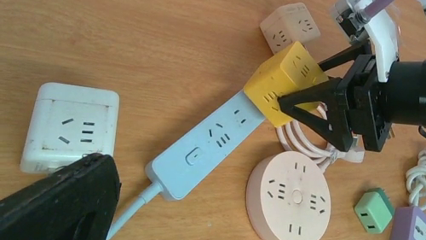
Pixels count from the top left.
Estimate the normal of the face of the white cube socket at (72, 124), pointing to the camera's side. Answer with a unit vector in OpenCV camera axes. x=0.43, y=-0.28, z=-0.86
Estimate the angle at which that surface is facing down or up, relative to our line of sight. 16 degrees up
